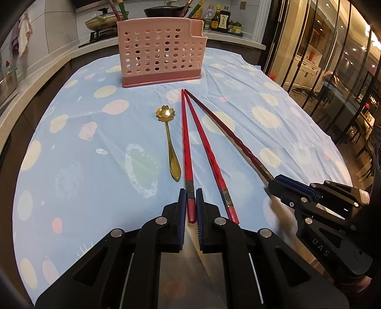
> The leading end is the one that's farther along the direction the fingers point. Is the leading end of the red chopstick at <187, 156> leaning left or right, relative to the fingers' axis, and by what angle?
Left by 5 deg
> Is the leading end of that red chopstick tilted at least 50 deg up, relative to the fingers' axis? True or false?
False
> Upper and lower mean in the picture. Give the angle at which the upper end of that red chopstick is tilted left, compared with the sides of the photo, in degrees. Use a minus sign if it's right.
5
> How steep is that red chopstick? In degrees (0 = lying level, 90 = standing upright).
3 deg
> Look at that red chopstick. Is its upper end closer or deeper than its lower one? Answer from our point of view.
Deeper
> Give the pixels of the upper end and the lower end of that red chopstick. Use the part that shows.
<182, 89> and <193, 223>
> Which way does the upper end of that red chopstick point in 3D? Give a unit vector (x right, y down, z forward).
[-0.08, -0.77, 0.63]
